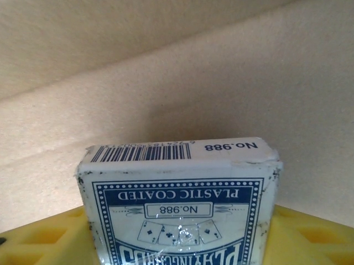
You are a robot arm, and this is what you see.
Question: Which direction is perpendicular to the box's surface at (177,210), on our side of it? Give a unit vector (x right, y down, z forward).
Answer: x=-0.02, y=0.31, z=-0.95

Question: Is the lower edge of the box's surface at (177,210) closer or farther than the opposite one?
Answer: farther

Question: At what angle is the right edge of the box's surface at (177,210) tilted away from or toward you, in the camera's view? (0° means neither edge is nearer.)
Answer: toward by 1 deg

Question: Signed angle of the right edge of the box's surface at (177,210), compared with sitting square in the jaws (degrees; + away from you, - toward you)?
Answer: 0

